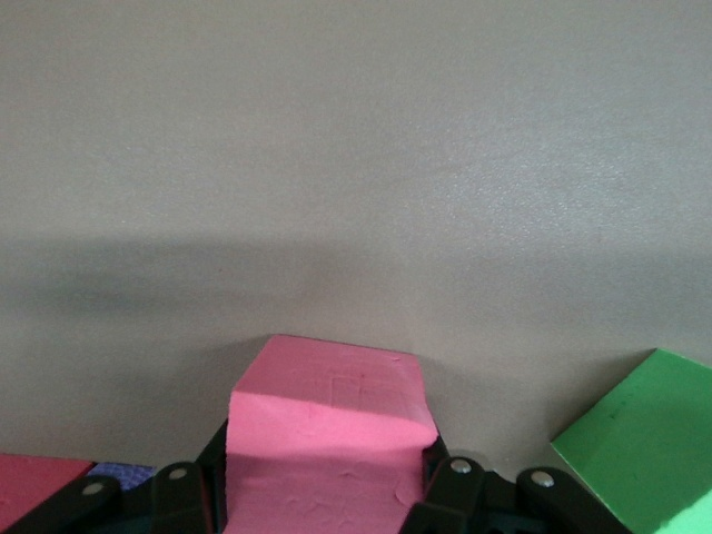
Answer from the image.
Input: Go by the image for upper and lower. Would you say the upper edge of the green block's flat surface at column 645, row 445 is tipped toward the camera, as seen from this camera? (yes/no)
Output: No.
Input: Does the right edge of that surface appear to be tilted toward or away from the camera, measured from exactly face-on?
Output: Toward the camera.
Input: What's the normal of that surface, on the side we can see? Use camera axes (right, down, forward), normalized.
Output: x=-0.68, y=-0.73, z=-0.06
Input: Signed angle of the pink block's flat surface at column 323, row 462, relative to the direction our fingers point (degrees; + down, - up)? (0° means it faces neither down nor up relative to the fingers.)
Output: -2
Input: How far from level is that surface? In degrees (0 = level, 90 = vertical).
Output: 3 deg.
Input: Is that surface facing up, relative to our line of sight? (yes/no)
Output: No.
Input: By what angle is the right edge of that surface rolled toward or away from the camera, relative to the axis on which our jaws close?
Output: 2 deg away from the camera.
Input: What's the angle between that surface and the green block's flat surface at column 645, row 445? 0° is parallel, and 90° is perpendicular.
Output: 89 deg.
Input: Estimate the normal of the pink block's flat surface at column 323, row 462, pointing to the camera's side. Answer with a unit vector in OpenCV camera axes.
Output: x=0.03, y=0.07, z=-1.00
